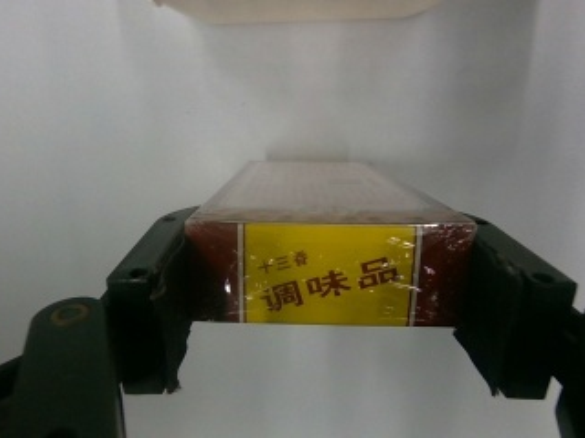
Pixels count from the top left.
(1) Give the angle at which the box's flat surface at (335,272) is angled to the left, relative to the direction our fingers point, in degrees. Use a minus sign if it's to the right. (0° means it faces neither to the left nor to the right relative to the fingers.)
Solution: 2
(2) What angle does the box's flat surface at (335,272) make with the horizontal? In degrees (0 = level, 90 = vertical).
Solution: 3°
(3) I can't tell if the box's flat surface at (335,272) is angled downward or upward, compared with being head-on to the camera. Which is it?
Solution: downward
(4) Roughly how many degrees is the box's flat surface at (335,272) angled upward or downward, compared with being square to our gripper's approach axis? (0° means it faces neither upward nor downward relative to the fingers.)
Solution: downward by 1°
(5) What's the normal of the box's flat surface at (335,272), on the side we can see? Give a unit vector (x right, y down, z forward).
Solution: (0.00, 0.31, -0.95)
